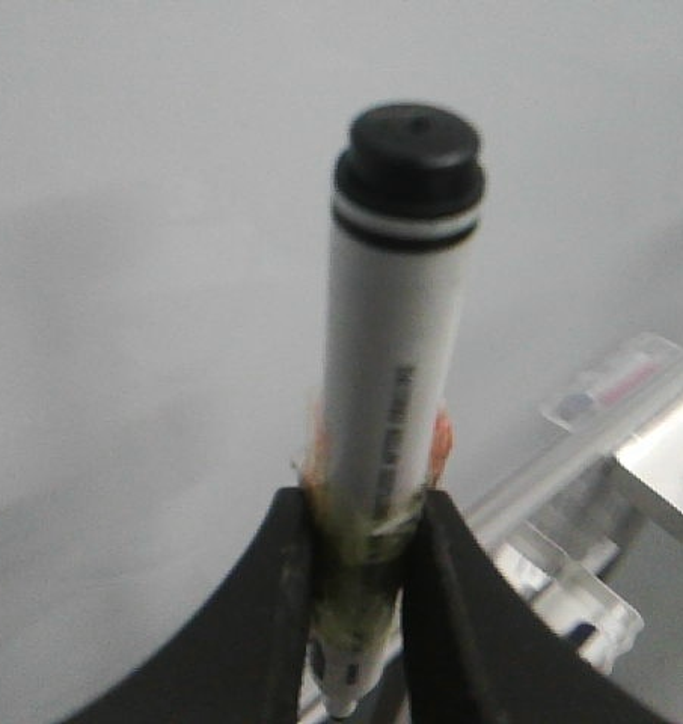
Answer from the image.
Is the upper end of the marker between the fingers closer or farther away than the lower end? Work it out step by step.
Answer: Ends: upper (417, 104); lower (342, 718)
Axis, lower to upper (right, down, forward): x=0.05, y=-0.75, z=-0.66
Result: closer
